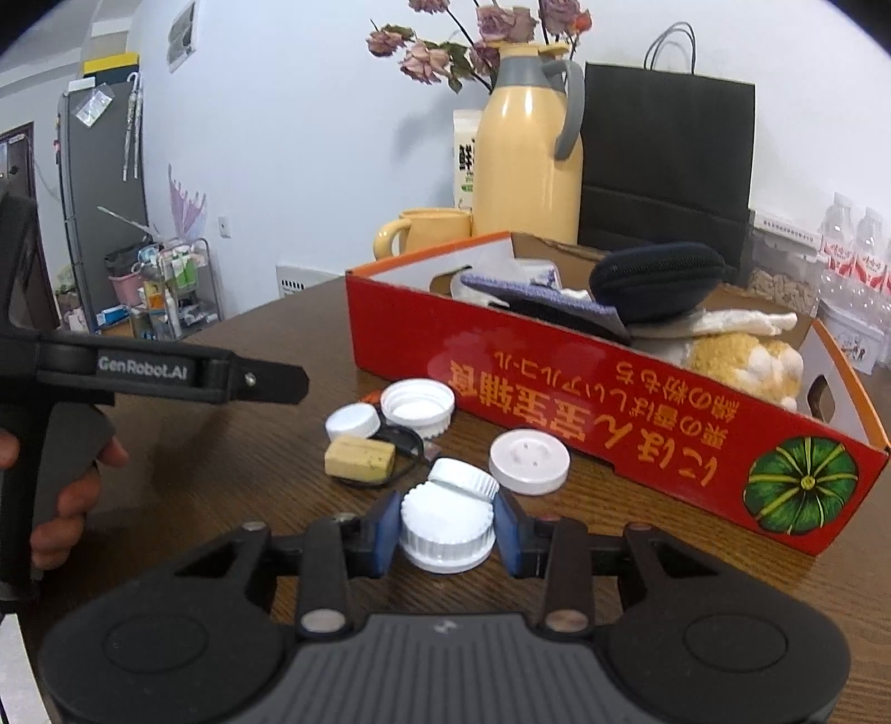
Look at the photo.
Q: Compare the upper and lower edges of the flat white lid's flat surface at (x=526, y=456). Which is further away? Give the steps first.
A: Normal (right, down, forward): (-0.03, -0.86, -0.51)
Result: Upper
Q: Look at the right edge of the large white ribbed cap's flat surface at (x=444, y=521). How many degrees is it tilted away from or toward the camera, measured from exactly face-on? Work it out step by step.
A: Normal (right, down, forward): (0.00, -0.81, -0.58)
Result: 0 degrees
